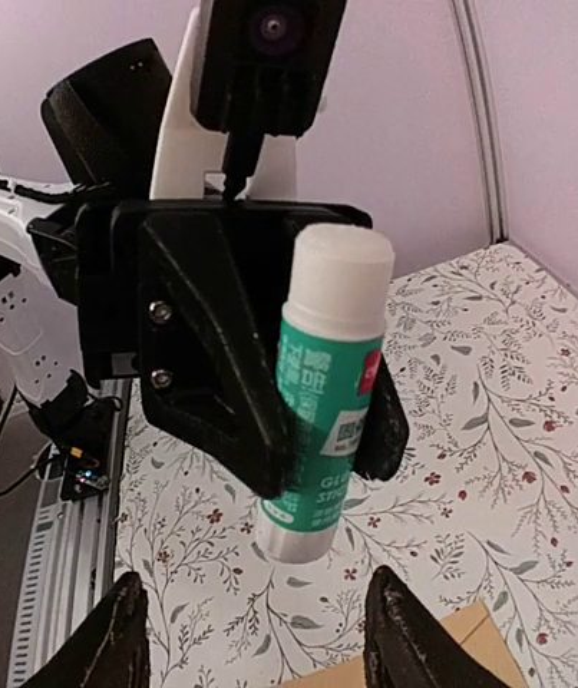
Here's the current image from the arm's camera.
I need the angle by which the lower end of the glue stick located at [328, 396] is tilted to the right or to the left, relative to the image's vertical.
To the left by 7°
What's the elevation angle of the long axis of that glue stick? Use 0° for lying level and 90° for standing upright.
66°
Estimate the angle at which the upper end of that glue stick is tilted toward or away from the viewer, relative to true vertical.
Away from the viewer by 11°
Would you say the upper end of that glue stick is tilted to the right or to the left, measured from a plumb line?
To the right
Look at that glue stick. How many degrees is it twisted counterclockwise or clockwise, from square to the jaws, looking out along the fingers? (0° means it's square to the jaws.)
Clockwise by 3°
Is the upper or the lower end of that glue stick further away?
The lower end
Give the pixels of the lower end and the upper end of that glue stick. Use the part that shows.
[304, 566] and [345, 225]
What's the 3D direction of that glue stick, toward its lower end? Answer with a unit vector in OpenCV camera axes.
[-0.06, 0.92, 0.39]
